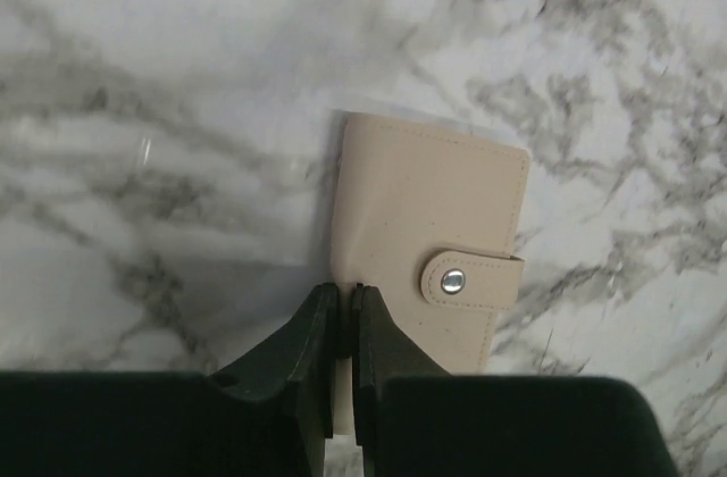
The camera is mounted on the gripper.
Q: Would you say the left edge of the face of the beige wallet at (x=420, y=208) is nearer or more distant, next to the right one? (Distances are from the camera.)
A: Nearer
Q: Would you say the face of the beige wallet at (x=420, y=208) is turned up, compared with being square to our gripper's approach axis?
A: Yep
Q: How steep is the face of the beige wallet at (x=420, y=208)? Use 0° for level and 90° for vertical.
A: 6°
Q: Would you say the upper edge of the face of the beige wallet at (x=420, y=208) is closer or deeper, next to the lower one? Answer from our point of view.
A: Closer
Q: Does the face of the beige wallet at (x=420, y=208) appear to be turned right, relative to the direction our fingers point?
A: Yep
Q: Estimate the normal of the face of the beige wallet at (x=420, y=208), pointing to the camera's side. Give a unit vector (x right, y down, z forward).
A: (0.34, 0.21, -0.92)
